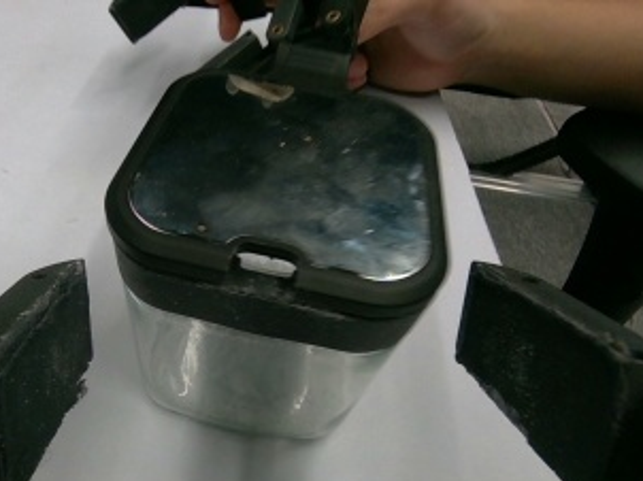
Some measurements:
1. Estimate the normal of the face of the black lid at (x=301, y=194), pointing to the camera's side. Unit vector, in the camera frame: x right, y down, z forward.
(0.21, -0.64, -0.74)
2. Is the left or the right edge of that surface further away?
right
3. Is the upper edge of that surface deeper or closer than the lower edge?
deeper
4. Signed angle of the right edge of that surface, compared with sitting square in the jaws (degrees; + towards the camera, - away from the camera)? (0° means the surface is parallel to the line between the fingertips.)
-4
